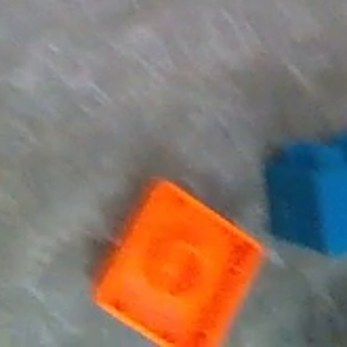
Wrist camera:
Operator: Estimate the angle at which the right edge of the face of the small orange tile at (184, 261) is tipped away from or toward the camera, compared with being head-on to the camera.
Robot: away by 19°
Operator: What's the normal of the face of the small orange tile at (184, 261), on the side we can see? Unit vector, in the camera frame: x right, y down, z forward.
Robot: x=0.30, y=0.08, z=-0.95
